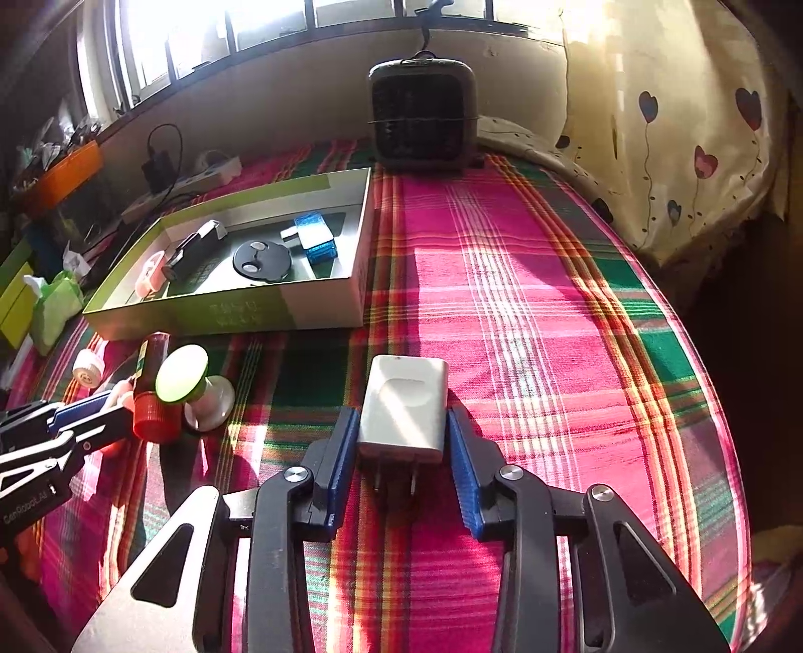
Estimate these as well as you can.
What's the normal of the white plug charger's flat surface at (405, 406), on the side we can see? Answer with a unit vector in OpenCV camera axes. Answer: x=-0.02, y=-0.67, z=-0.74
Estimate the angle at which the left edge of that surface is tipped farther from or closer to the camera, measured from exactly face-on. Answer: 1° farther
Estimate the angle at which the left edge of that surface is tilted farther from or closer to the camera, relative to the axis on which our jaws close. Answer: 2° farther
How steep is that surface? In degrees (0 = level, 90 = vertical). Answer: 2°
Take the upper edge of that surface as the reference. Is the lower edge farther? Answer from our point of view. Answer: no
